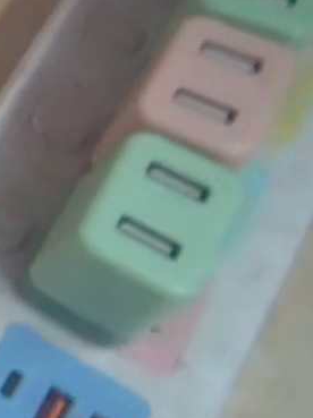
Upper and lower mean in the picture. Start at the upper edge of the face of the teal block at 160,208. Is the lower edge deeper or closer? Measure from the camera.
Closer

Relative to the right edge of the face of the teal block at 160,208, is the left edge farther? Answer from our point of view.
No

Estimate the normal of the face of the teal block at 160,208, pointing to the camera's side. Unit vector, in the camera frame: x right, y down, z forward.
(0.39, -0.40, -0.83)

